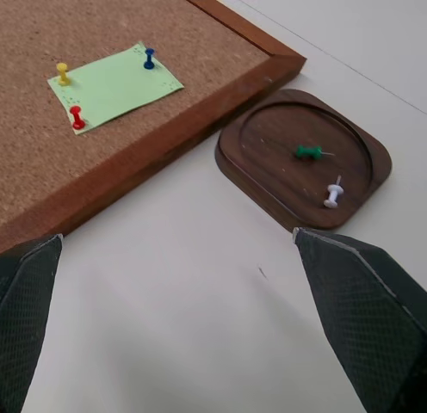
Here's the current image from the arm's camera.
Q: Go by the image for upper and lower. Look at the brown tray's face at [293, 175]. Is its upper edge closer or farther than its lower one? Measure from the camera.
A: farther
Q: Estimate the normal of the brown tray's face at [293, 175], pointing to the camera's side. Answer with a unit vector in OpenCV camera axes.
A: [0.22, -0.49, -0.84]
